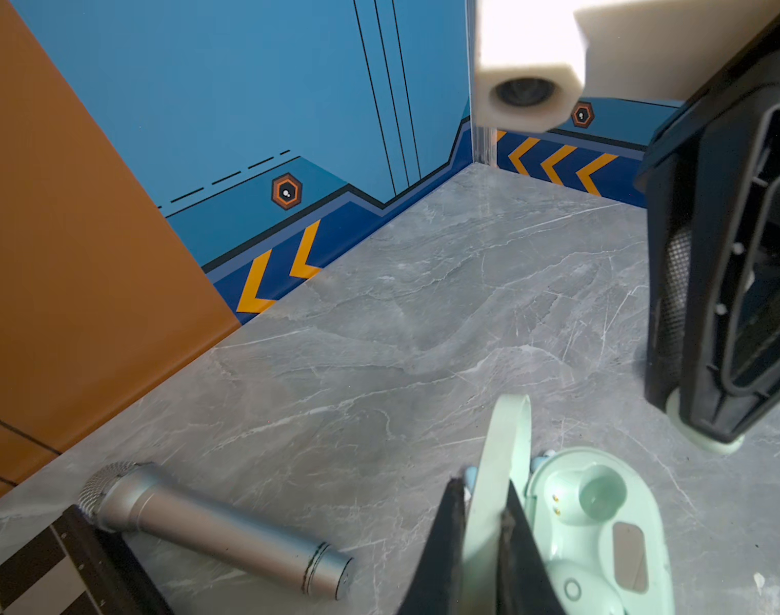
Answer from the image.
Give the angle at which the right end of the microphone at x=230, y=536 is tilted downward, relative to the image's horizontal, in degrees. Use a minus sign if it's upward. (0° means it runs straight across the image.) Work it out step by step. Ends: right x=349, y=581; left x=87, y=481
Result: 21
